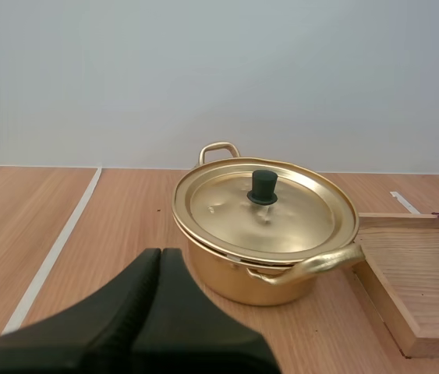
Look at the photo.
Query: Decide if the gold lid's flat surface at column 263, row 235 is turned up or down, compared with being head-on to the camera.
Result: Up.
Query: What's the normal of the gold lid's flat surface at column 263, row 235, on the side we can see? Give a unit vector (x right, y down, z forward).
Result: [0.05, -0.86, -0.51]
